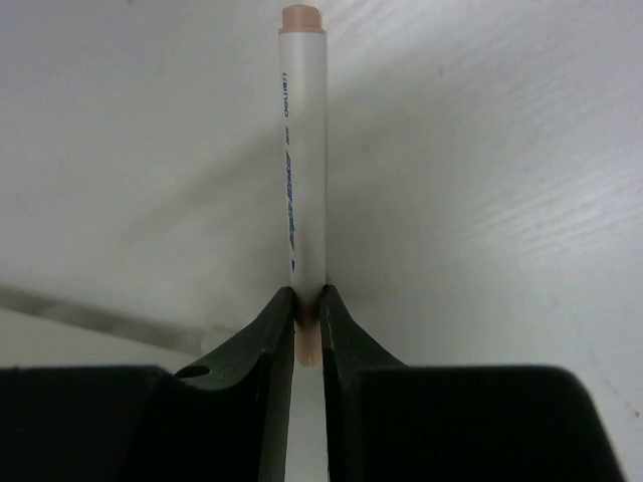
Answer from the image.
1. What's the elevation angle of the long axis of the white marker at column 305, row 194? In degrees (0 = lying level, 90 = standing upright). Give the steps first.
Ends: lower column 308, row 366; upper column 301, row 5
Axis, upper to lower (right, down, forward): [0.00, 0.92, 0.39]
Up: [-0.17, 0.42, -0.89]
Result: 2 degrees
